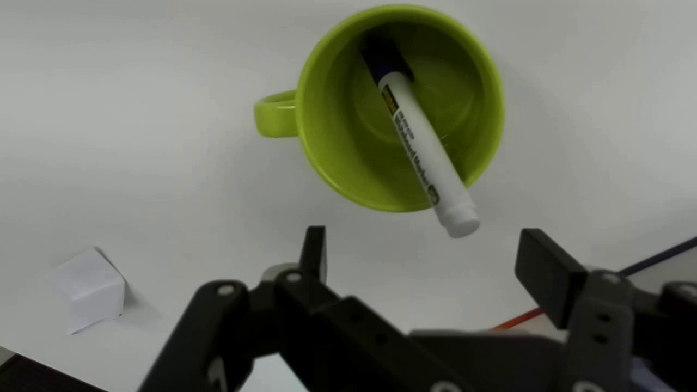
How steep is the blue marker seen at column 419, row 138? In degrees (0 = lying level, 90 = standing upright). 55°
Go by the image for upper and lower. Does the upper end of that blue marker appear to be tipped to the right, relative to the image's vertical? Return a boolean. False
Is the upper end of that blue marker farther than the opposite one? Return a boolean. True
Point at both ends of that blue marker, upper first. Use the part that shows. column 371, row 36 and column 466, row 236
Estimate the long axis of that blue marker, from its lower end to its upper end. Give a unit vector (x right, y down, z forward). x=-0.20, y=-0.75, z=0.64
